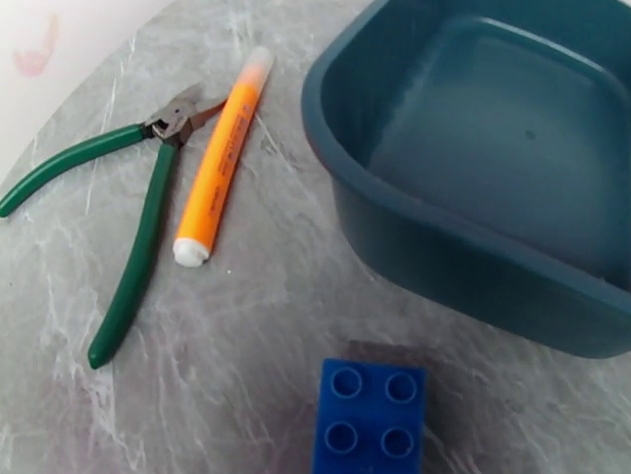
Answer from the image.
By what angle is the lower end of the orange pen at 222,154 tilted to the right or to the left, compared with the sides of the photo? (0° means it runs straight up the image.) 19° to the left
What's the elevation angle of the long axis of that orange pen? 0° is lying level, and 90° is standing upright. 1°
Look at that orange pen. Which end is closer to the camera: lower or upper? the lower end
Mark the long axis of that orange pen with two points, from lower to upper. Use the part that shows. 189,267 and 265,47
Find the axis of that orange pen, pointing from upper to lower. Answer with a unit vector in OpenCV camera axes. [-0.10, 0.85, -0.52]
